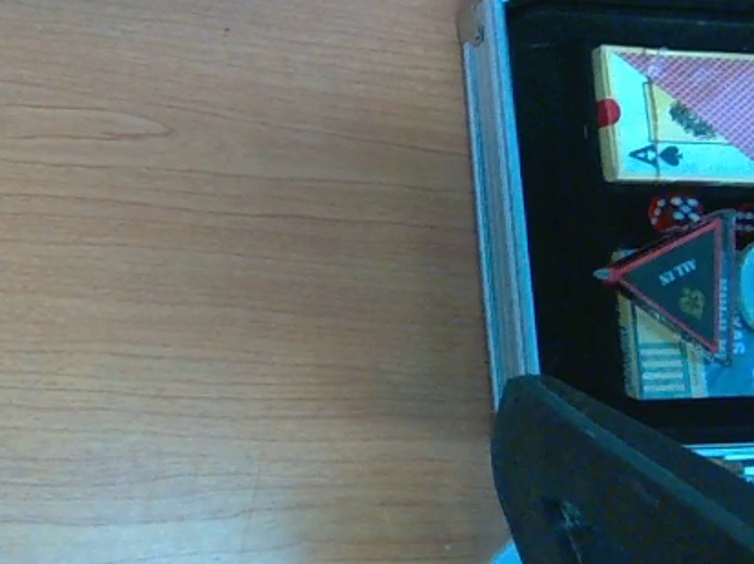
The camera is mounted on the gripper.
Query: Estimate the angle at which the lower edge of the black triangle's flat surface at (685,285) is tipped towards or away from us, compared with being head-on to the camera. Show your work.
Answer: Normal (right, down, forward): x=0.38, y=0.05, z=-0.93
Result: Away by 2°.
